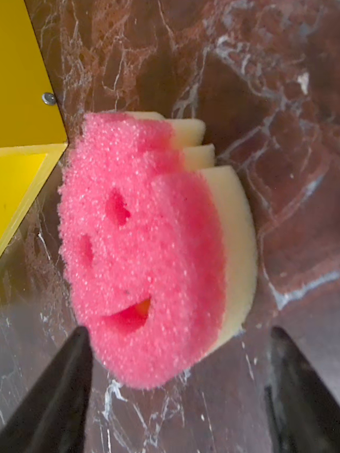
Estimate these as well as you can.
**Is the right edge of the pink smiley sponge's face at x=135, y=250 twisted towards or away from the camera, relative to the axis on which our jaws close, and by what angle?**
48 degrees towards

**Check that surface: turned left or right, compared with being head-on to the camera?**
Left

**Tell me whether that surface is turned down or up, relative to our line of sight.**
Down

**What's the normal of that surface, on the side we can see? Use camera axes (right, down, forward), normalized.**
(-0.74, 0.21, -0.63)

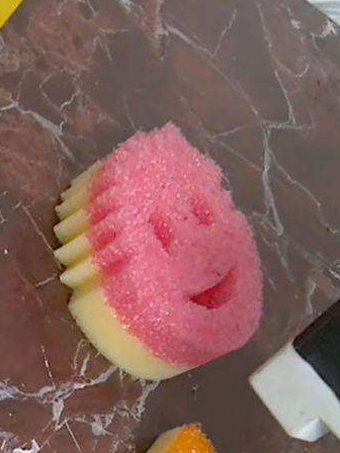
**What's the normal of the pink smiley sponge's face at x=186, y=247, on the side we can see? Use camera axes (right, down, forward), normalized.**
(0.74, -0.43, -0.52)

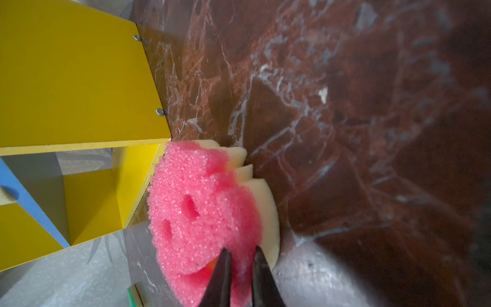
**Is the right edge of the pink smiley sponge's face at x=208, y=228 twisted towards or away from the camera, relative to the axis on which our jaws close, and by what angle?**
39 degrees towards

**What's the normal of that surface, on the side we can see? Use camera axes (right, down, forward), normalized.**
(-0.60, 0.06, -0.80)

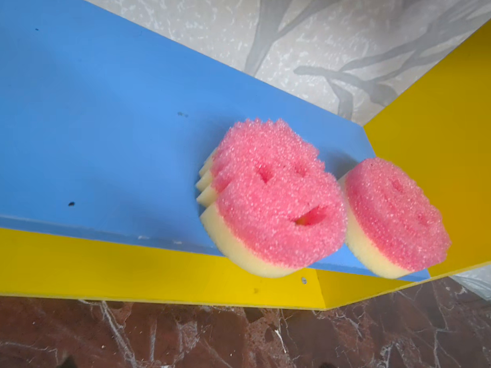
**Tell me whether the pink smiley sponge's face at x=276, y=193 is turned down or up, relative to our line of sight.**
Up

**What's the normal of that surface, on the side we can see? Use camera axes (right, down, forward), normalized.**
(0.55, -0.52, -0.65)

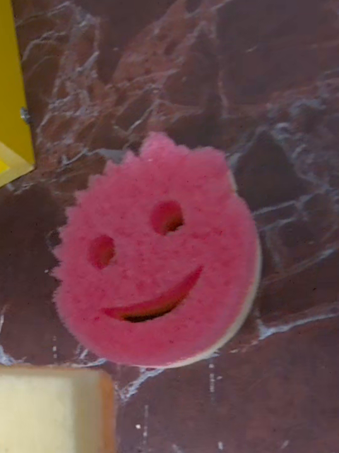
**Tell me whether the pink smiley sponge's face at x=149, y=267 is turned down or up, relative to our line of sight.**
Up

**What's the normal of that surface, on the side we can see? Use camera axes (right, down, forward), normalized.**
(-0.31, -0.29, -0.91)

